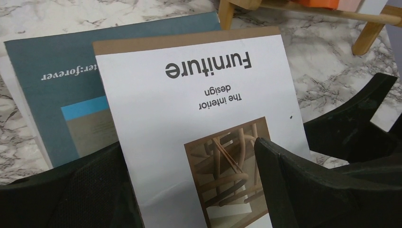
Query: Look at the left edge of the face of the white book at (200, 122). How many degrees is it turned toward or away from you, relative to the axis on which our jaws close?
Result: 24 deg toward me
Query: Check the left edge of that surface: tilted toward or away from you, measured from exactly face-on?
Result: toward me
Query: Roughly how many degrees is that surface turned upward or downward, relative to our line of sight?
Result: 3 deg upward
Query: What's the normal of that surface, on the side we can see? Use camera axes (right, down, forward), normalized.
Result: [0.41, -0.08, -0.91]
